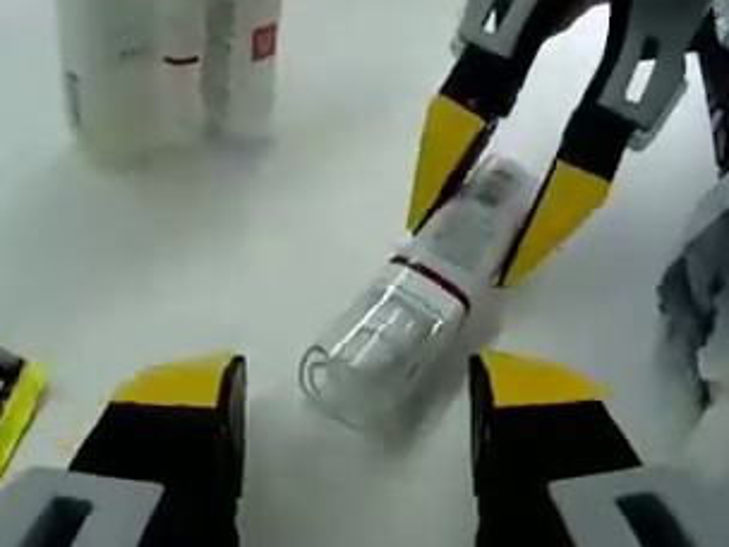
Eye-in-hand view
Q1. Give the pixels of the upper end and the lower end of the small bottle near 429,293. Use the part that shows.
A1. 520,165 and 330,414

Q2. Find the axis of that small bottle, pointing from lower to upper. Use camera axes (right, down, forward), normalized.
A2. x=0.56, y=-0.61, z=0.56

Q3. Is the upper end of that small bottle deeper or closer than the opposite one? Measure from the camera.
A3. deeper

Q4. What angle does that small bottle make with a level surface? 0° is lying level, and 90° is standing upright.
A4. 5 degrees

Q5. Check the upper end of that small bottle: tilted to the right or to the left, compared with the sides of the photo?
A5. right

